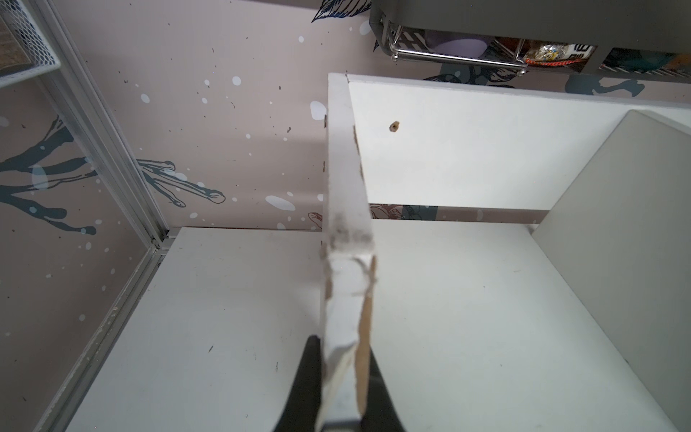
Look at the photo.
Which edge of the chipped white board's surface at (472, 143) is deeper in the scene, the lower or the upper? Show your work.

Normal (right, down, forward): x=0.06, y=0.67, z=-0.74
Result: lower

